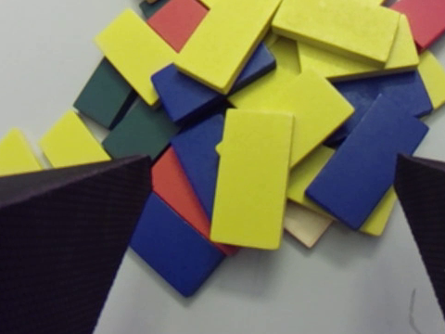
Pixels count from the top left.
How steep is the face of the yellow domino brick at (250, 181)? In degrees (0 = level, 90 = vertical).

6 degrees

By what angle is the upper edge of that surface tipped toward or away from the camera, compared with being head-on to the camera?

Away by 4 degrees

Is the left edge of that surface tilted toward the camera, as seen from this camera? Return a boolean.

False

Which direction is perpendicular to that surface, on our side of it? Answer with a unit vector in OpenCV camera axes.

[-0.23, -0.11, -0.97]

